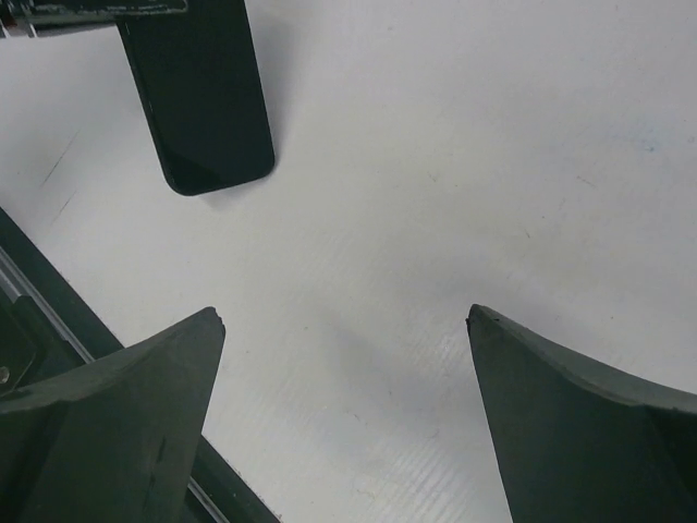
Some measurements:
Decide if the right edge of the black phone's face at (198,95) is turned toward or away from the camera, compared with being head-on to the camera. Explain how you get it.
Normal (right, down, forward): (0.45, 0.39, -0.81)
Result: Away from the camera.
